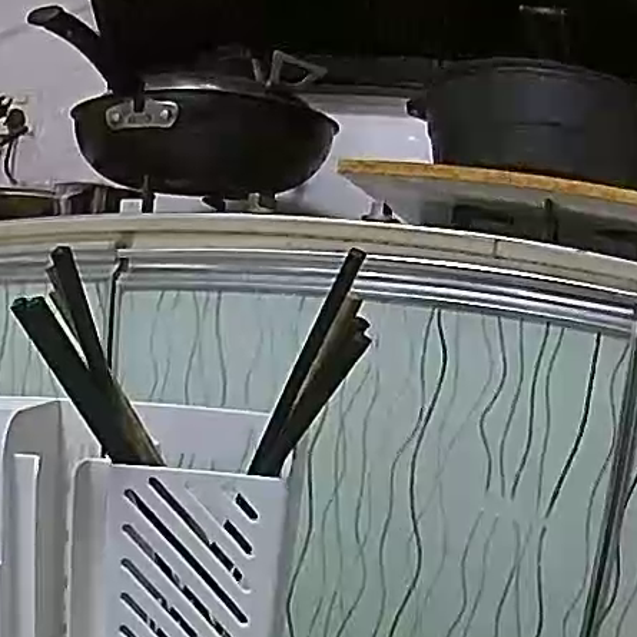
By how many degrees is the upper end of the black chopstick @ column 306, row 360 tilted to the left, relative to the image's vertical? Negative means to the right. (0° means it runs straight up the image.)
-25
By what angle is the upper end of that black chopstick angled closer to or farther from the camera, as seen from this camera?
29° closer.
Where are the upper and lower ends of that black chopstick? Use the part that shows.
column 360, row 249 and column 254, row 474
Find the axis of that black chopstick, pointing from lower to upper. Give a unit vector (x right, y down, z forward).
[0.37, -0.82, -0.44]
